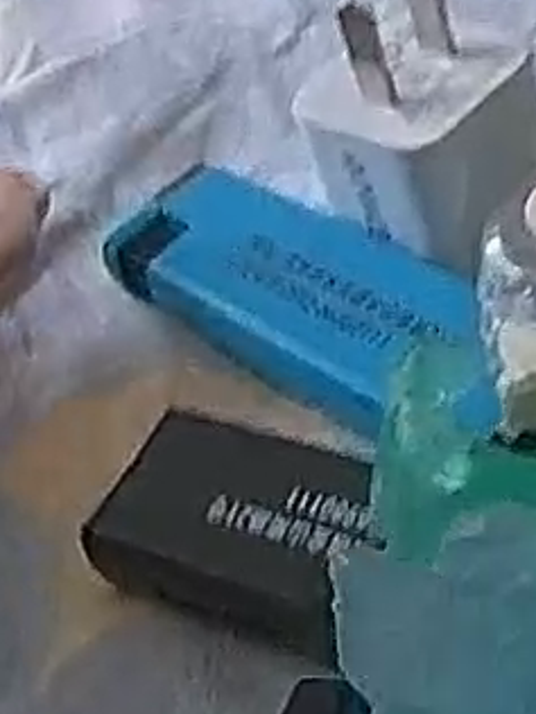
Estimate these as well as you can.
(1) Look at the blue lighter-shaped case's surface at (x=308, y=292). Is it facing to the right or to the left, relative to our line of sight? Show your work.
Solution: Normal (right, down, forward): [-0.33, -0.65, -0.68]
Result: left
